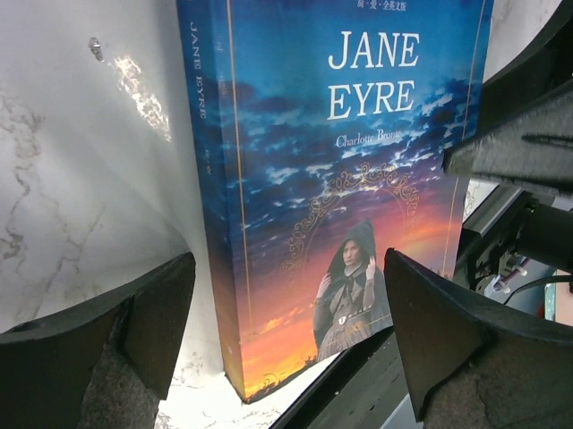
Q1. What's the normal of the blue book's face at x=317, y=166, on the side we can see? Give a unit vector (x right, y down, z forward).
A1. [0.54, 0.35, -0.76]

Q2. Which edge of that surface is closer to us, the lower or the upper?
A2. upper

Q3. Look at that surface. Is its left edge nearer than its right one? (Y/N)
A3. Y

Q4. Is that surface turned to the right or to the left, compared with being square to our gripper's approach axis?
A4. right

